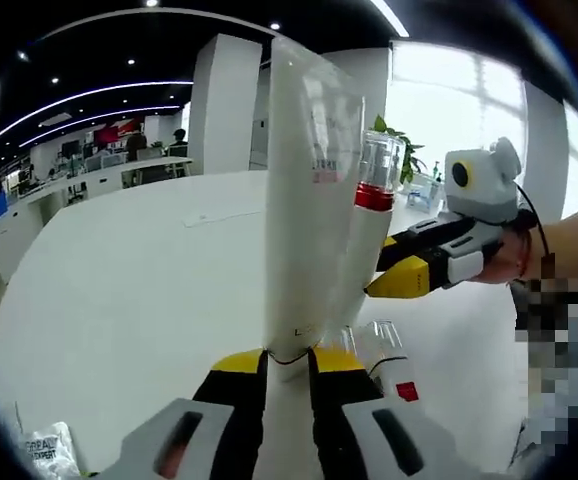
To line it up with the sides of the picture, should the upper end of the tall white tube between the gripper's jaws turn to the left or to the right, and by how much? turn it 5° left
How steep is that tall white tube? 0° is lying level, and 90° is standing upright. 86°
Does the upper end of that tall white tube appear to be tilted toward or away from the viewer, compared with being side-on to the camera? toward
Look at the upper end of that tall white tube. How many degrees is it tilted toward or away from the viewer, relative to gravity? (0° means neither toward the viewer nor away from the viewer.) 3° away
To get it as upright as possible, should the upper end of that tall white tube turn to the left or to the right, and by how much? turn it 2° right
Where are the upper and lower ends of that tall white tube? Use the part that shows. (x=320, y=39) and (x=290, y=363)
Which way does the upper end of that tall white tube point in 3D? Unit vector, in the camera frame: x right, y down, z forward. (0.07, -0.92, -0.38)
